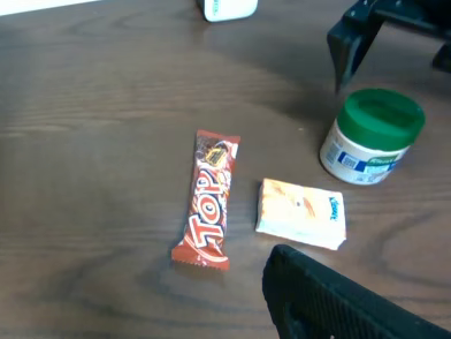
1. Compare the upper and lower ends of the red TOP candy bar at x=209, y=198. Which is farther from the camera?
upper
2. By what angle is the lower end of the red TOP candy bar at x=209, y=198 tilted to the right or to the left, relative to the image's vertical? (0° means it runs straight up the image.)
left by 8 deg
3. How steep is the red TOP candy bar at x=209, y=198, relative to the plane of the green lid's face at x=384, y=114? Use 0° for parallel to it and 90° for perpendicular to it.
1 deg
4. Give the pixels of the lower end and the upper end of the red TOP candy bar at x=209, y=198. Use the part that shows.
x=200, y=265 and x=219, y=133
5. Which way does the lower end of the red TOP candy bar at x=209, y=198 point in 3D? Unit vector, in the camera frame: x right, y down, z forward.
(-0.10, 0.82, -0.57)
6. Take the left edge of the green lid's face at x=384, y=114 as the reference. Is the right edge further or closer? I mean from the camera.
further
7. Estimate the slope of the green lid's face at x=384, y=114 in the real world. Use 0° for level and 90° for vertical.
4 deg
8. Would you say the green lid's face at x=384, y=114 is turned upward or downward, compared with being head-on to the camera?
up
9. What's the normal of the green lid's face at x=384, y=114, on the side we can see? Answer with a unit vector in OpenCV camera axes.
(0.12, -0.54, -0.83)
